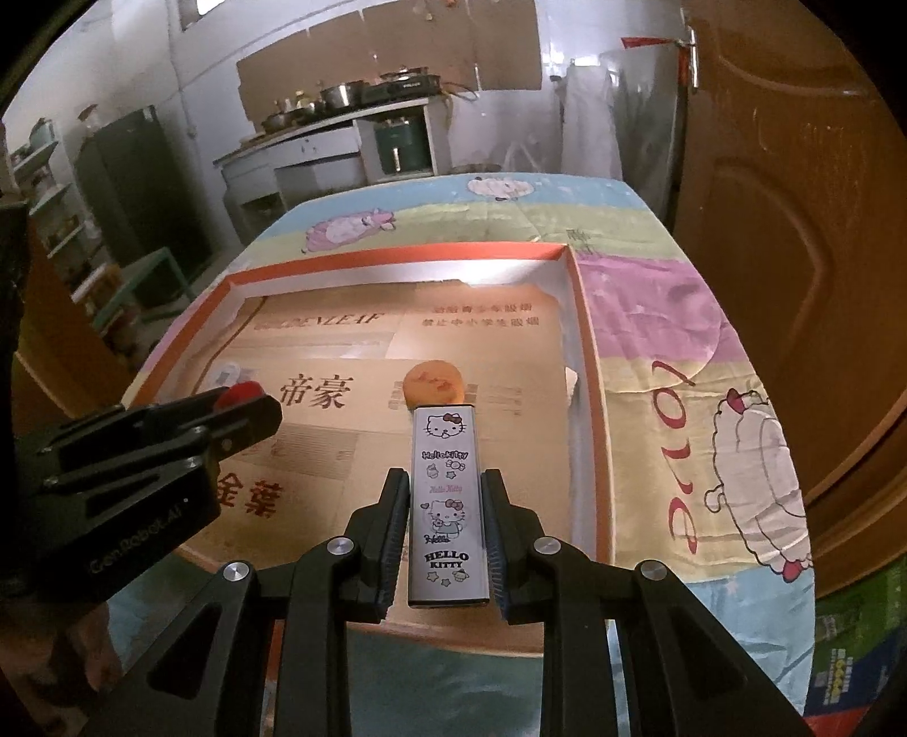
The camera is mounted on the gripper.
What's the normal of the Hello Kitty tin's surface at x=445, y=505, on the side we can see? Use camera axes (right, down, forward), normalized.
[-0.04, -0.73, -0.69]

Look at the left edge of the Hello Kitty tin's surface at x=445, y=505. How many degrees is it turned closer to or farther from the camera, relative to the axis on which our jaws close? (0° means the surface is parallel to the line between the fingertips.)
3° farther

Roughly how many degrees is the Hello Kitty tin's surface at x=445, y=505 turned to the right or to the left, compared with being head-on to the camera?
3° left

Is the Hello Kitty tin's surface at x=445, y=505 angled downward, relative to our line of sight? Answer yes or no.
no

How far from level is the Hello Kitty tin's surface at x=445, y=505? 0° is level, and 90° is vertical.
5°

